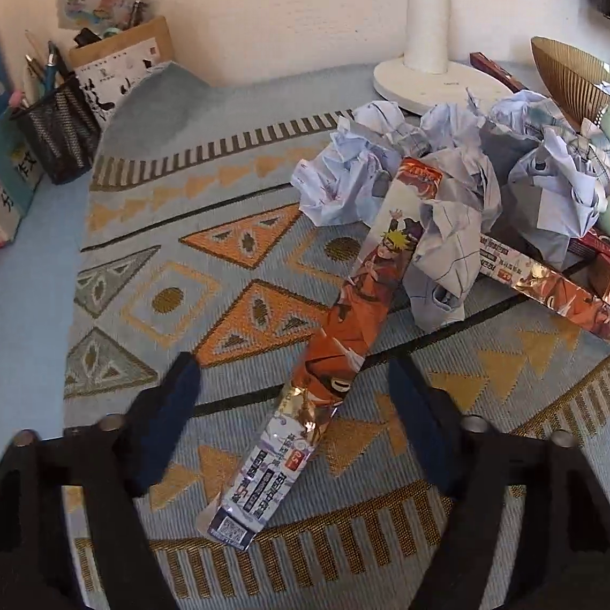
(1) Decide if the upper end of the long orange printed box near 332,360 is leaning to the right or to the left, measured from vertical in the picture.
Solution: To the right.
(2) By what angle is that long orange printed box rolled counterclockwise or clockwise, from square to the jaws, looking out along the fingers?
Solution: 31 degrees clockwise.
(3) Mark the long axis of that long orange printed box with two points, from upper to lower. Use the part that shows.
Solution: 423,163 and 221,545
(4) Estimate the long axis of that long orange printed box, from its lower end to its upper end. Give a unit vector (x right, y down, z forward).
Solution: [0.47, -0.87, 0.14]
